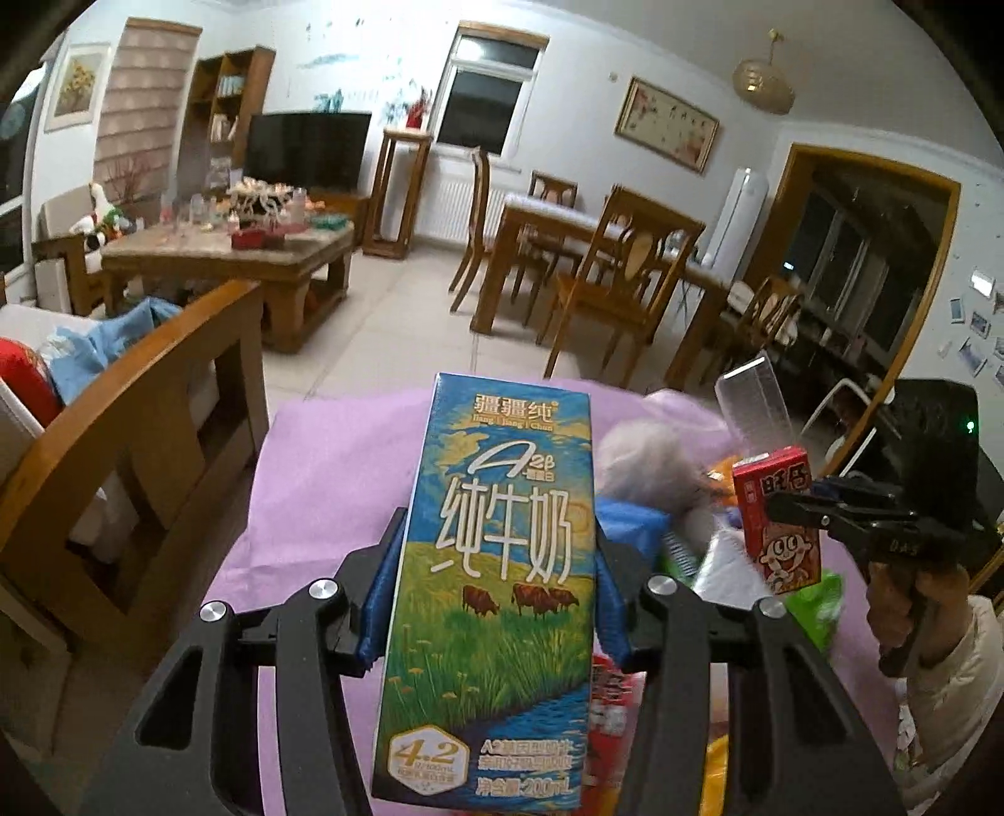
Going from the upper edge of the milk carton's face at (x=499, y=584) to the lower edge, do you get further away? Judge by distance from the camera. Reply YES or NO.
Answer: NO
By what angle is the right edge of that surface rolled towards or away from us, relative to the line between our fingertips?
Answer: away from us by 3°
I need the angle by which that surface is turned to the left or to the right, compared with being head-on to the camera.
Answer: to the right by 5°
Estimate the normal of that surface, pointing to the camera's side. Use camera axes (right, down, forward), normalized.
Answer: x=0.08, y=-0.62, z=-0.78
